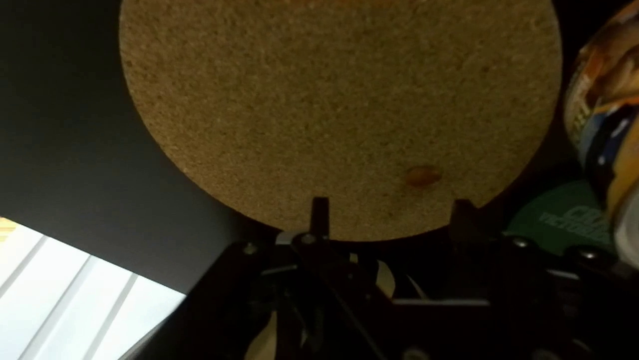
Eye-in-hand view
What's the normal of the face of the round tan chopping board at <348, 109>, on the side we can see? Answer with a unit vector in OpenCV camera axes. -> (-0.17, 0.73, -0.66)
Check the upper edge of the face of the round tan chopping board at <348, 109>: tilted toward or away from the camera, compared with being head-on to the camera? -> toward the camera
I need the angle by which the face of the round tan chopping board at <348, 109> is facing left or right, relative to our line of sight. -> left by 8°
